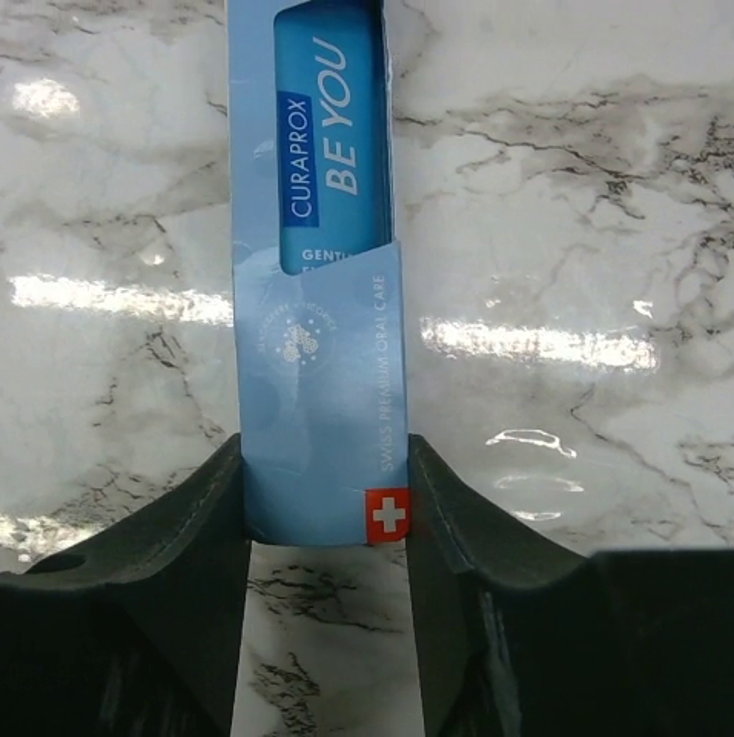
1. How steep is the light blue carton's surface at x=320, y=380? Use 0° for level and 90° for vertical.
1°.
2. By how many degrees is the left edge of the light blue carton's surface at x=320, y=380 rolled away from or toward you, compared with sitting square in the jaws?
0°.
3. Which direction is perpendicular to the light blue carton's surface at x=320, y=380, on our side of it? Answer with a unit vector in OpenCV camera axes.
(0.02, -0.07, -1.00)
